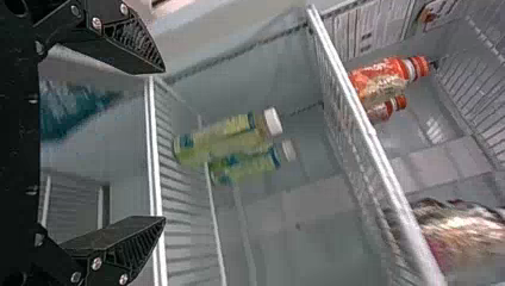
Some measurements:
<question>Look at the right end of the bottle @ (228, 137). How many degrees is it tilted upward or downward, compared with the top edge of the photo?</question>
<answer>Upward by 18 deg.</answer>
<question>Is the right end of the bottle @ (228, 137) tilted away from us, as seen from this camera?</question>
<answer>No.</answer>
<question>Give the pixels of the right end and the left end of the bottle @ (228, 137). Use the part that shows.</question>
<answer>(280, 121) and (174, 155)</answer>
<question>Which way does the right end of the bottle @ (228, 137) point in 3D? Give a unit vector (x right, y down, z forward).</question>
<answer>[0.94, -0.29, -0.17]</answer>
